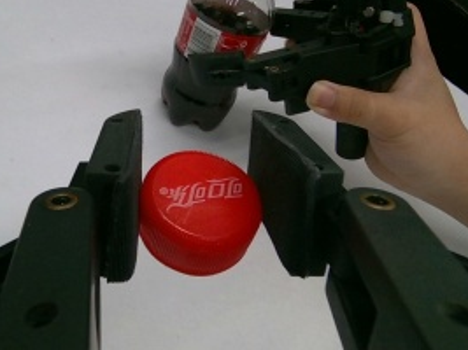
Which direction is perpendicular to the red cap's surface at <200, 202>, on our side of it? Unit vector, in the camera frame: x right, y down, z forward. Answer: x=0.26, y=-0.59, z=-0.77
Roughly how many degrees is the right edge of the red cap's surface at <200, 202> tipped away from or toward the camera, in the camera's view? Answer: away by 14°
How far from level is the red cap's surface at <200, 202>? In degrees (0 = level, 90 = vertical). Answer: 8°
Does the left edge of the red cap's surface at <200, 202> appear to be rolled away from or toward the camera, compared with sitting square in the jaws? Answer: toward
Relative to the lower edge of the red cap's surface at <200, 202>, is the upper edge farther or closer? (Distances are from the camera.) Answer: farther
